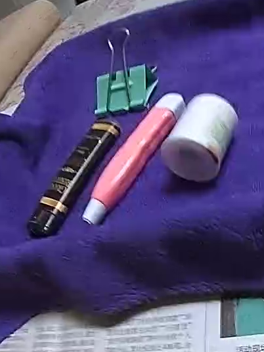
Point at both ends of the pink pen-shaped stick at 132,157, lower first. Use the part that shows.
89,224 and 180,95
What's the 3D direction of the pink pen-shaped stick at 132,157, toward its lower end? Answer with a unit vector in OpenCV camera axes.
x=-0.55, y=0.76, z=-0.35
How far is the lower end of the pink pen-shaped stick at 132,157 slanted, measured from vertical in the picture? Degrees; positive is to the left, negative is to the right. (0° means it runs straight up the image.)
35
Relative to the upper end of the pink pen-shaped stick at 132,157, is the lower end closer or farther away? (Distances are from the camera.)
Closer.
